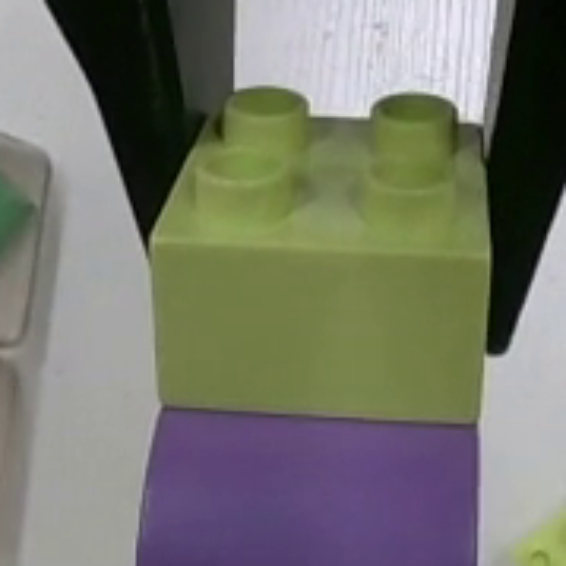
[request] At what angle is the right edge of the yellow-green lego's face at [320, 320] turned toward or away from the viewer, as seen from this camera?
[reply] 5° toward the viewer.
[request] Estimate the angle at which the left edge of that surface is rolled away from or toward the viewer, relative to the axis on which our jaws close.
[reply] 3° away from the viewer.
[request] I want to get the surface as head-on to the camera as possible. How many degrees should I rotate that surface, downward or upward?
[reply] Turn it 32° upward.
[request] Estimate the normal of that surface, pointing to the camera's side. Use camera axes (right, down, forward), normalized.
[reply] [-0.10, 0.50, -0.86]
